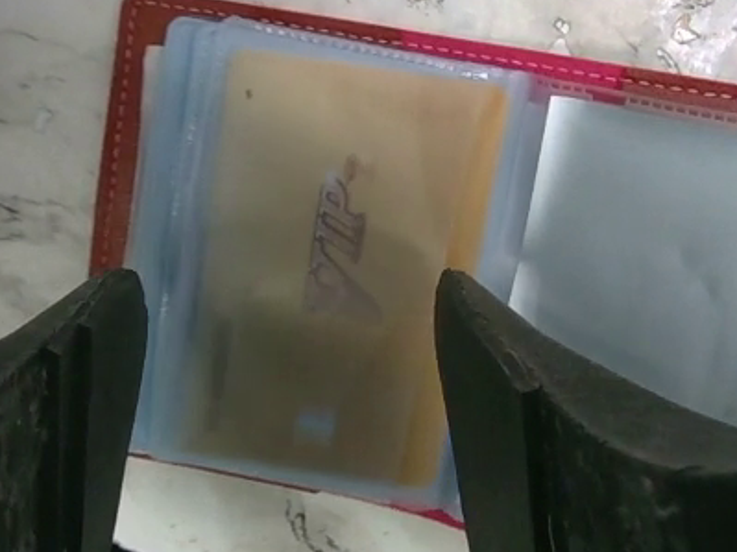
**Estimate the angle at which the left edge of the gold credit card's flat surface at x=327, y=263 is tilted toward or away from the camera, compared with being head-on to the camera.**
4° away from the camera

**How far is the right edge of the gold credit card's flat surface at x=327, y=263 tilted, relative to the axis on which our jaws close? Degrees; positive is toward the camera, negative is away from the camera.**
5

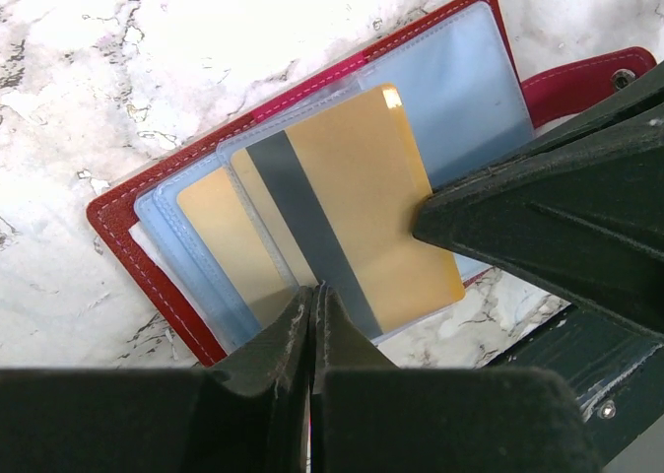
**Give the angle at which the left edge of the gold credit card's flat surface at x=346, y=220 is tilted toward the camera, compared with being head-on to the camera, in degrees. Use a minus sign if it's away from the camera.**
13

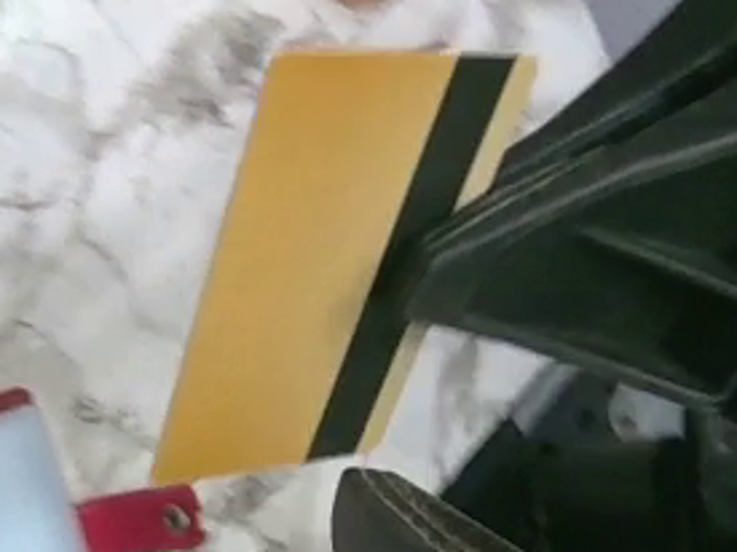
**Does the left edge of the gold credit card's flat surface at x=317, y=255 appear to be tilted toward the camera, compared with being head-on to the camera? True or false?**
true

